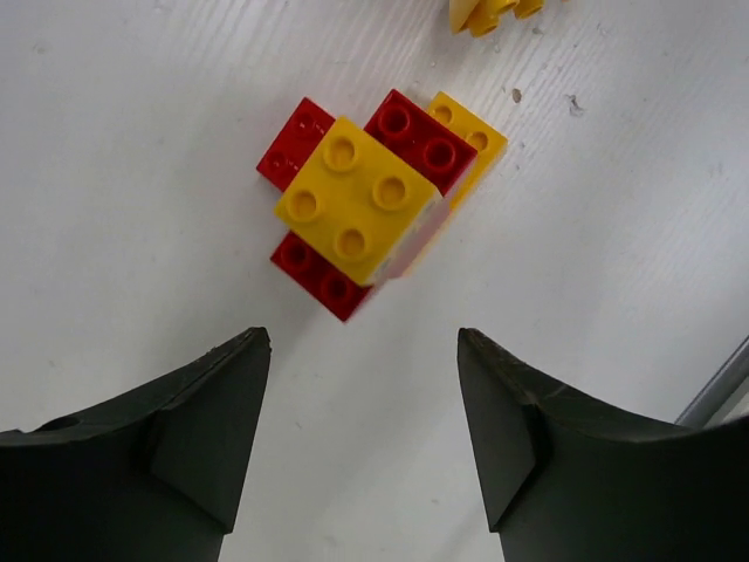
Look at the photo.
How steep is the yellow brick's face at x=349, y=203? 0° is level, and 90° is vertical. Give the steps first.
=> Normal (right, down, forward): x=-0.19, y=0.06, z=-0.98
Up: x=0.18, y=0.36, z=-0.91
Result: 28 degrees
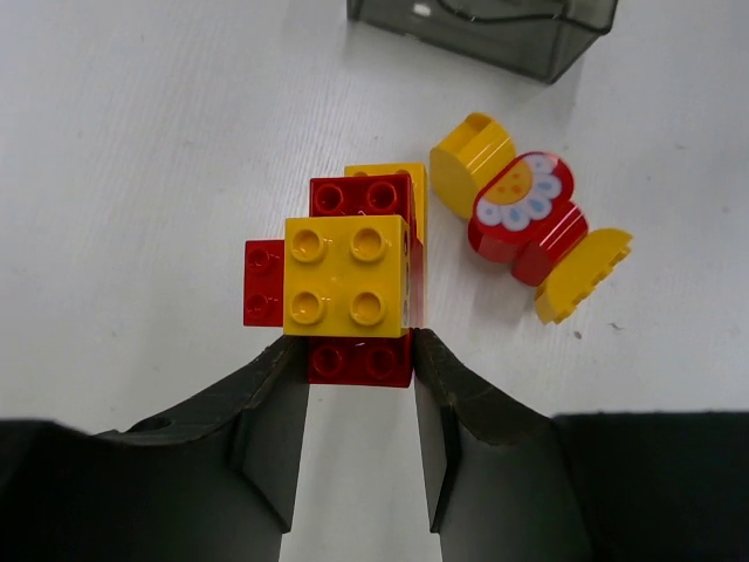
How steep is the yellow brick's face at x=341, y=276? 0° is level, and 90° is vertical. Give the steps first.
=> Normal (right, down, forward): x=-0.15, y=-0.08, z=-0.99
Up: x=0.08, y=-0.12, z=-0.99
Result: 13 degrees
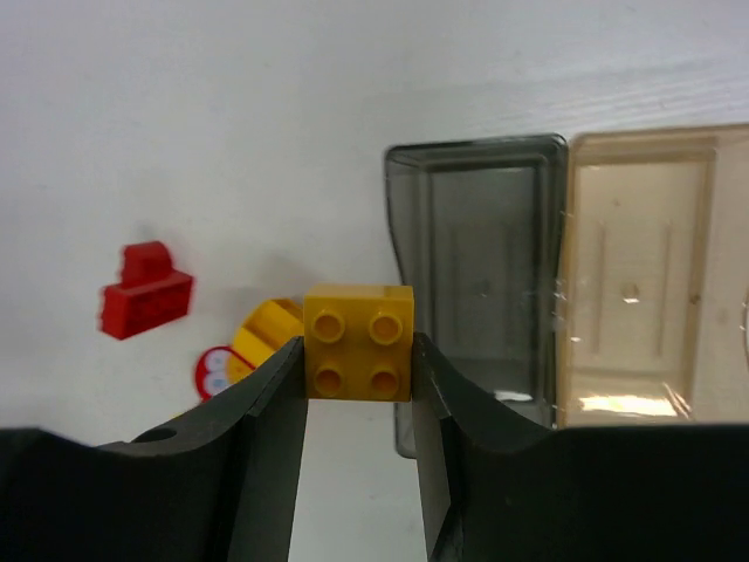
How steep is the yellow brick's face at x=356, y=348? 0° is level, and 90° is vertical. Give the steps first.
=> Normal (right, down, forward): x=-0.07, y=0.13, z=-0.99
Up: x=-0.30, y=0.20, z=-0.93
Result: 14 degrees
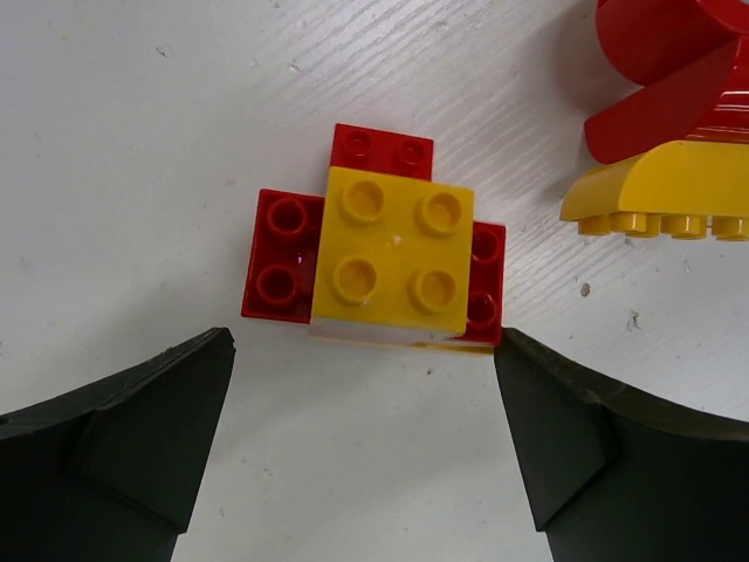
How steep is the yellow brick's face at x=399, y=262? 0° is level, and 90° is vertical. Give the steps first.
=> Normal (right, down, forward): x=0.12, y=-0.10, z=-0.99
Up: x=0.08, y=0.29, z=-0.95
Result: 23 degrees
